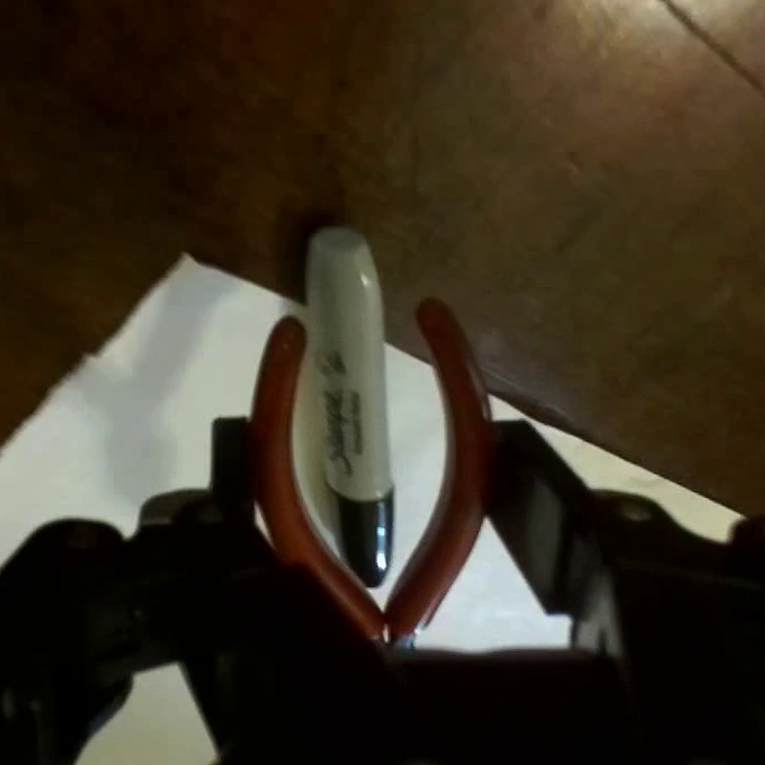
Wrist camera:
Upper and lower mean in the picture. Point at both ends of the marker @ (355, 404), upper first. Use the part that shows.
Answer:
(342, 226) and (368, 586)
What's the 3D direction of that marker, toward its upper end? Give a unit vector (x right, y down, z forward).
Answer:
[-0.03, -0.75, -0.66]
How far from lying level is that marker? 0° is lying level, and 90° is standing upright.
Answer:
3 degrees.
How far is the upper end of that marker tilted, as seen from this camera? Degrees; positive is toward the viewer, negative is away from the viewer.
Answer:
45
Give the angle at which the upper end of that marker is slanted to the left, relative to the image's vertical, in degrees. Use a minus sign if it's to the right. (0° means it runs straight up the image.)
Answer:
4
